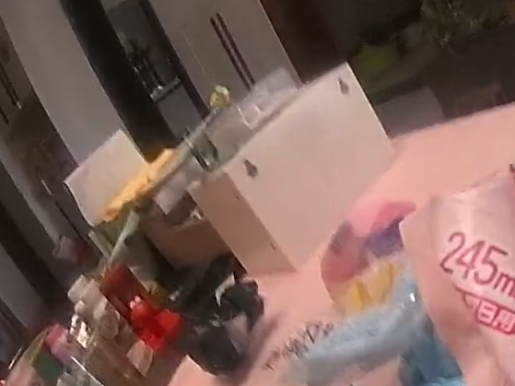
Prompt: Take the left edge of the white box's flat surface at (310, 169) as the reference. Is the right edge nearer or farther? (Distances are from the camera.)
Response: Farther

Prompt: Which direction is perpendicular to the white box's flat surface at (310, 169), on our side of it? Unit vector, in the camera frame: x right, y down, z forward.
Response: [0.50, -0.15, -0.86]

